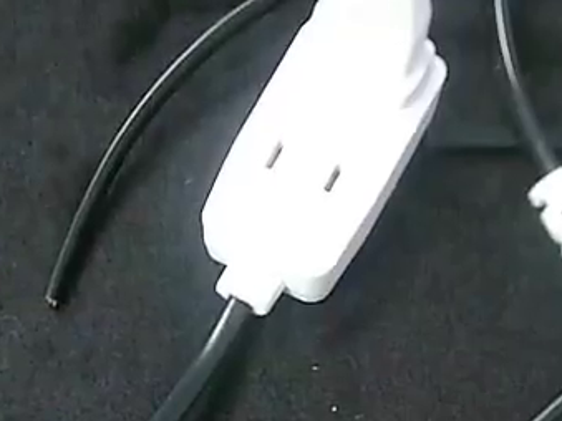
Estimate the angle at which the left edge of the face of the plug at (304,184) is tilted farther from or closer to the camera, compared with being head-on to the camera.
3° farther
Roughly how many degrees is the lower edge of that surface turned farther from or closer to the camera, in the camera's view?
16° closer
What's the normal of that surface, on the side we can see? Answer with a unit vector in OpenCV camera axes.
[-0.08, -0.25, -0.96]
